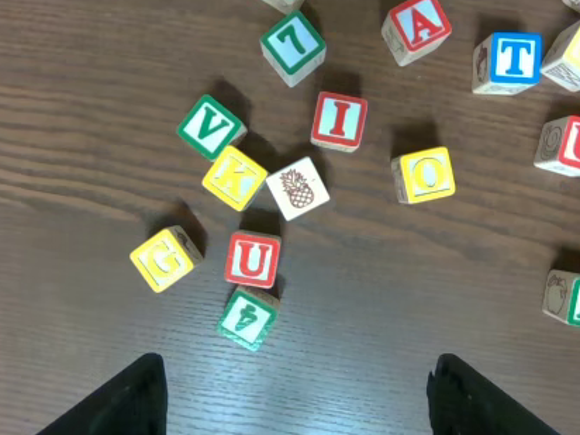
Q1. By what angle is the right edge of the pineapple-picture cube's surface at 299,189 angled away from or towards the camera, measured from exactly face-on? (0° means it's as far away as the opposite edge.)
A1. 0°.

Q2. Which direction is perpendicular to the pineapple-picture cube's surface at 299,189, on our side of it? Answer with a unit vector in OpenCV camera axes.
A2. x=-0.02, y=0.05, z=-1.00

